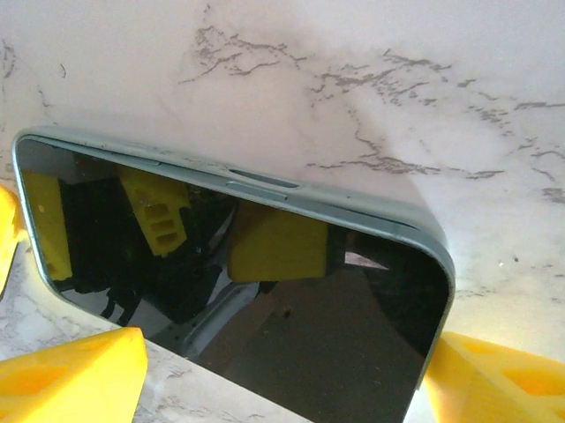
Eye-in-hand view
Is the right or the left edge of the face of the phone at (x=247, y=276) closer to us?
right
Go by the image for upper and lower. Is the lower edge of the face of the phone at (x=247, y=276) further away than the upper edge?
yes
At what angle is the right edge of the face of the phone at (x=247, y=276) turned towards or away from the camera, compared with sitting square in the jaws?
towards by 21°
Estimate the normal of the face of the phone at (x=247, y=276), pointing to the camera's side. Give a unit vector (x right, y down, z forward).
x=-0.36, y=0.34, z=-0.87
